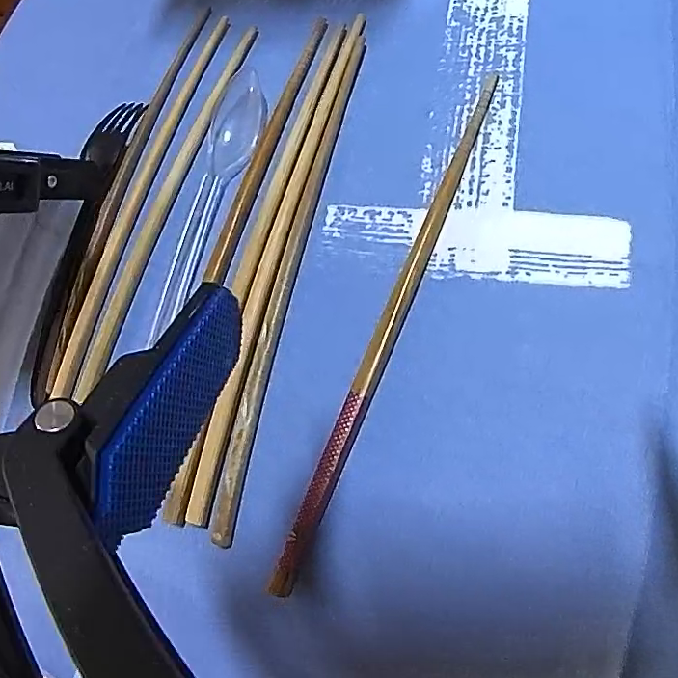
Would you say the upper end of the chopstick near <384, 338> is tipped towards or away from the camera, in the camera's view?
Away from the camera.

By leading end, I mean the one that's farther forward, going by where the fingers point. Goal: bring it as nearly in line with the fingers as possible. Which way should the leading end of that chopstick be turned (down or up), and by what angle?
Turn it 43 deg down.

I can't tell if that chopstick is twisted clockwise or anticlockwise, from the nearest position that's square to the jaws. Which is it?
Clockwise.

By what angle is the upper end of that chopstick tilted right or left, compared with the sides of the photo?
23 deg right.

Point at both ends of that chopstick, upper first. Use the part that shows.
<495, 74> and <275, 595>

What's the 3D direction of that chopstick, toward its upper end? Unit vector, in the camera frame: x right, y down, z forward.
(0.41, -0.91, 0.12)

